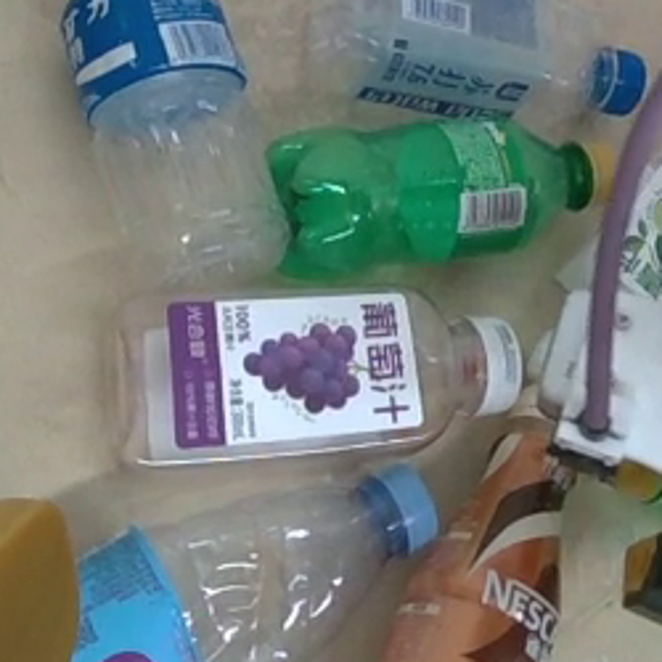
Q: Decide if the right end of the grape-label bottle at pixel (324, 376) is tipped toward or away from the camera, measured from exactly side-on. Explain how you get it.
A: Ends: right (521, 364); left (120, 389)
Axis, left to right (right, down, forward): [0.94, -0.03, 0.35]
Result: Away
